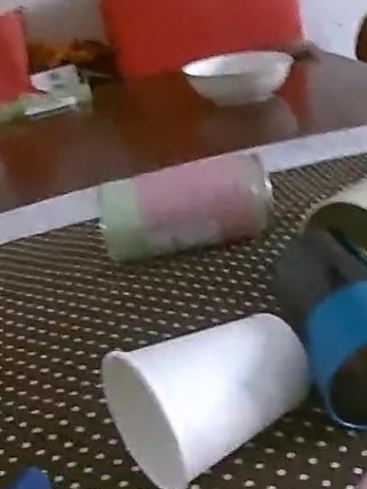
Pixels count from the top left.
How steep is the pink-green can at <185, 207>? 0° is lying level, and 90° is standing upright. 0 degrees
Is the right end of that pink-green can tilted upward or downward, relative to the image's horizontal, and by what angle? 11 degrees up
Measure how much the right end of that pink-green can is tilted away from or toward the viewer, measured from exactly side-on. 2 degrees away
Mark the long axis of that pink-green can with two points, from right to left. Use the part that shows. <272, 191> and <99, 225>
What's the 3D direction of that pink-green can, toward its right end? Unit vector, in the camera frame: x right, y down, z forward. [0.98, -0.20, 0.02]
